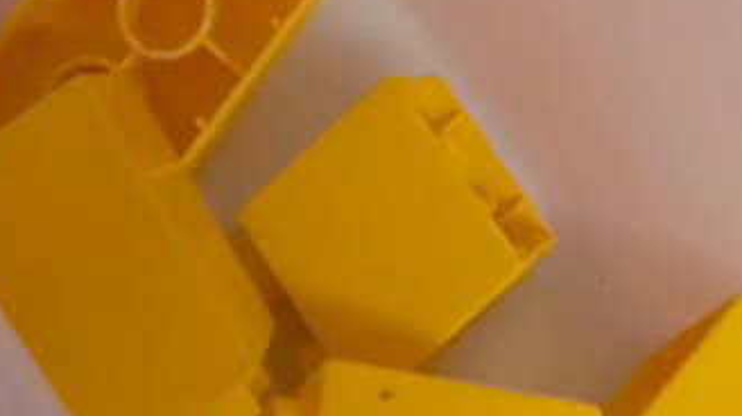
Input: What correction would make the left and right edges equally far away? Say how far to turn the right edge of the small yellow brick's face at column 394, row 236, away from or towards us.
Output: turn it towards us by 5 degrees
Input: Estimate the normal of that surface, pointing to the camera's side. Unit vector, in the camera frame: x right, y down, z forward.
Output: (0.07, -0.09, -0.99)
